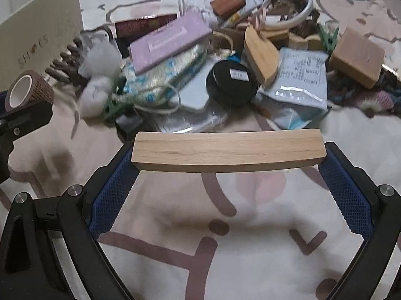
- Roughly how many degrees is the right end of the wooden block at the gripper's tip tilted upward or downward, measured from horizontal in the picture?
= Up by 1°
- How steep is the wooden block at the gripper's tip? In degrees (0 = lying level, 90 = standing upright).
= 1°
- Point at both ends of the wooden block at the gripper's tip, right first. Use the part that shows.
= (325, 146) and (131, 150)
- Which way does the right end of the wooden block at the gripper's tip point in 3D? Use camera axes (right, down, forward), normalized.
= x=1.00, y=0.00, z=-0.09
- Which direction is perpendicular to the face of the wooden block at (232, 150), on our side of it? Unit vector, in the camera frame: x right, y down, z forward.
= x=-0.08, y=-0.38, z=-0.92
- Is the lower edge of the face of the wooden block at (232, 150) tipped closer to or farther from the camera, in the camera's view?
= Closer
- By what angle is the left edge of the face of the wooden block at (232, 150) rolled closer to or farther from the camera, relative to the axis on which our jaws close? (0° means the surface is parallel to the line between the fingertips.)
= Closer by 2°
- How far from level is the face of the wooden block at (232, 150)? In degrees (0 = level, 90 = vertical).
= 7°
